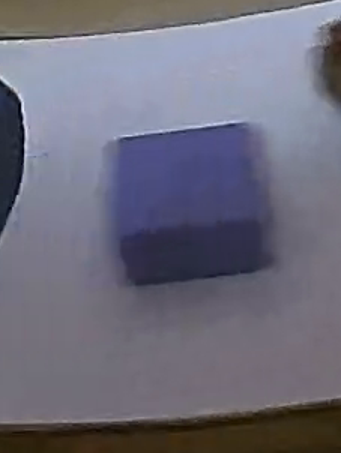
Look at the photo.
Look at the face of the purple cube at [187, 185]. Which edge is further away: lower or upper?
upper
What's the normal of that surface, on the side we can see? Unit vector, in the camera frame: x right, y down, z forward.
x=-0.16, y=-0.69, z=-0.71
